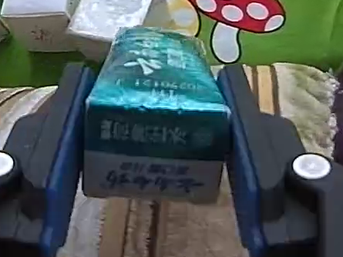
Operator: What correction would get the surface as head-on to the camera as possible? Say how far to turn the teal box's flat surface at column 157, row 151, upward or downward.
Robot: Turn it up by 29 degrees.
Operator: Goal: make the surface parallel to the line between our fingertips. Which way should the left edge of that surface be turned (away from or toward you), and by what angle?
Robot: 0 degrees.
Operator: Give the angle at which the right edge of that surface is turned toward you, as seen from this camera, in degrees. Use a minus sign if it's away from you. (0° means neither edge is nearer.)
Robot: -1
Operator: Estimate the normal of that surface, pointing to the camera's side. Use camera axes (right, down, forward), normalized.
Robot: x=0.04, y=0.44, z=-0.90
